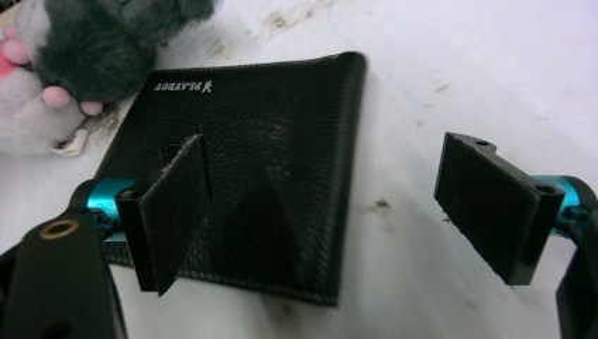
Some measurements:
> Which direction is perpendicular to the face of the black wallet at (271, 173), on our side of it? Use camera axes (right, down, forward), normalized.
[-0.26, -0.45, -0.85]
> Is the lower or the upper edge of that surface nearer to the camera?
lower
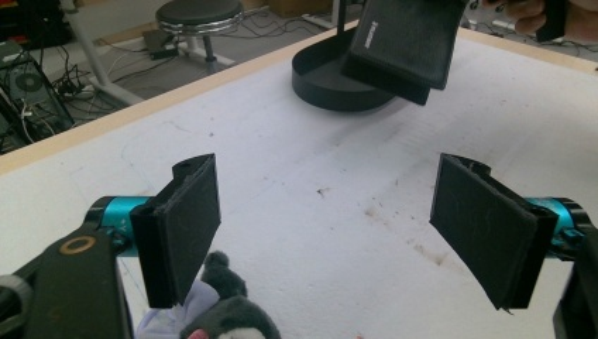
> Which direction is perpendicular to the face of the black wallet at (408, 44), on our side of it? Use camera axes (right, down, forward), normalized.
[-0.05, -0.13, -0.99]
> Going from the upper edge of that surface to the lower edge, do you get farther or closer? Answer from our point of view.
closer
